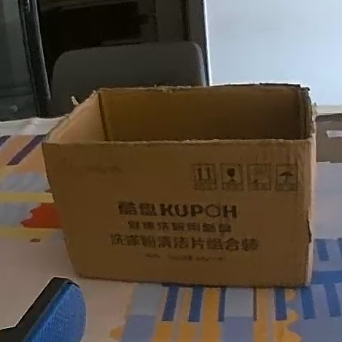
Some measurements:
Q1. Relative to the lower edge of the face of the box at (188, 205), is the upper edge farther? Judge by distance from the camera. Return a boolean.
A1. False

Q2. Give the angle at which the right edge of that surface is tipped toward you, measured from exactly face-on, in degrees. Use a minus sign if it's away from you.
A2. 14

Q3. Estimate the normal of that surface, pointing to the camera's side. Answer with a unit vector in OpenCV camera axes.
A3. [-0.23, 0.47, -0.85]

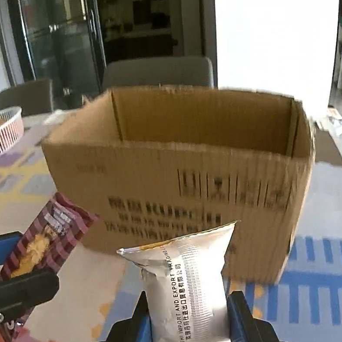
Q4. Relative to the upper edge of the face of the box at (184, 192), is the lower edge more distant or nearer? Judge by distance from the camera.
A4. More distant.

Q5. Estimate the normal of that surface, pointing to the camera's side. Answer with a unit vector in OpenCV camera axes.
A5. [-0.33, 0.56, -0.76]

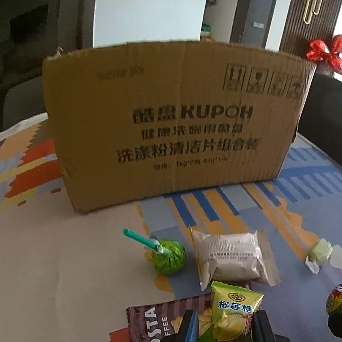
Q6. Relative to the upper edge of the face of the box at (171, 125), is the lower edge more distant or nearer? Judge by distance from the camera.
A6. More distant.

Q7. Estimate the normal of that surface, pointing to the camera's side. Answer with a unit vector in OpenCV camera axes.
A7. [0.23, 0.54, -0.81]

